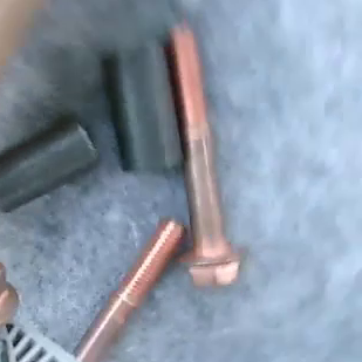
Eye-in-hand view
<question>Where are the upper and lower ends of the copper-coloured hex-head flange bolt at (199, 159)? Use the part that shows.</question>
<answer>(182, 25) and (214, 286)</answer>
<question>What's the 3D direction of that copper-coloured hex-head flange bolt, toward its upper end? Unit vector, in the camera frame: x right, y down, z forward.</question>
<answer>[-0.14, -0.98, -0.11]</answer>
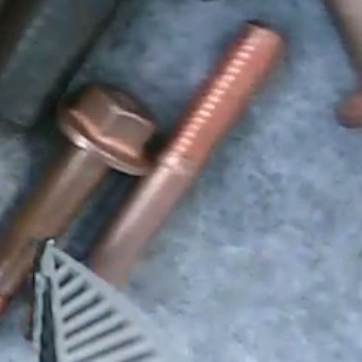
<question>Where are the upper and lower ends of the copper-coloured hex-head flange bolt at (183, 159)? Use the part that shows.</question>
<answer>(273, 31) and (101, 277)</answer>
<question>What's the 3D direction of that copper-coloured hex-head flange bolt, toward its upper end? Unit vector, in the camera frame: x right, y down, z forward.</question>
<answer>[0.55, -0.82, -0.16]</answer>
